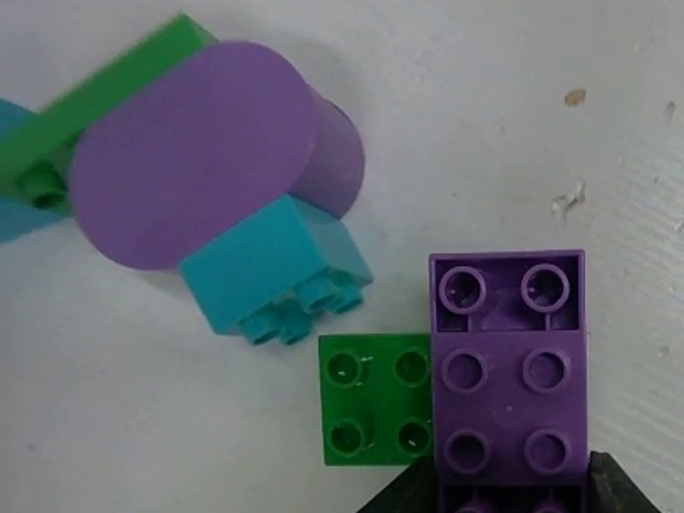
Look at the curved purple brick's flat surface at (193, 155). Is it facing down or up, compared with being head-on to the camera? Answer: Up.
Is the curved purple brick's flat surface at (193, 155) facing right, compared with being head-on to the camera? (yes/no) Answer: No.
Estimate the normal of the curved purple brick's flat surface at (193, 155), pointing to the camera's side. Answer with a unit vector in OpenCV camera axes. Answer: [-0.37, -0.12, -0.92]
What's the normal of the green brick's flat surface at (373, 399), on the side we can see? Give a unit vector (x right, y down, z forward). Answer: [-0.38, -0.13, -0.92]
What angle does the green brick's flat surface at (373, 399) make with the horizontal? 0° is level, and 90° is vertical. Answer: 1 degree.
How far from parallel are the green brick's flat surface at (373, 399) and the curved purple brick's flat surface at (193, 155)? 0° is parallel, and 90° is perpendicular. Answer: 1 degree.
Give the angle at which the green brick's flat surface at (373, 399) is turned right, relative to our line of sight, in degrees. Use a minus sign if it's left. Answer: -20
